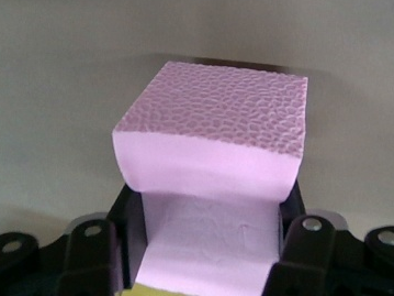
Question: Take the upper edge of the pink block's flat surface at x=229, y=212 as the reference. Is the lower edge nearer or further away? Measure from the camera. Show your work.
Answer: Normal (right, down, forward): x=-0.18, y=0.46, z=-0.87
Result: Further away.

